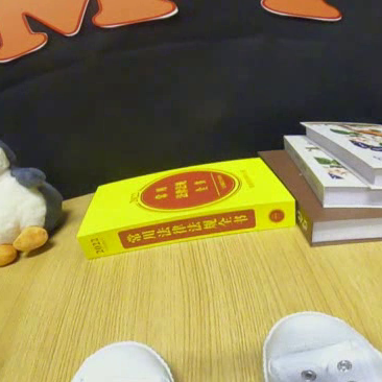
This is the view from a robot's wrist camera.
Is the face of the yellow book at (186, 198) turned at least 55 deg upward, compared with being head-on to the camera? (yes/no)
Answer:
yes
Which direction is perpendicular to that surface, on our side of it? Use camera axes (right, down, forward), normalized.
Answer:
(-0.18, -0.89, -0.42)
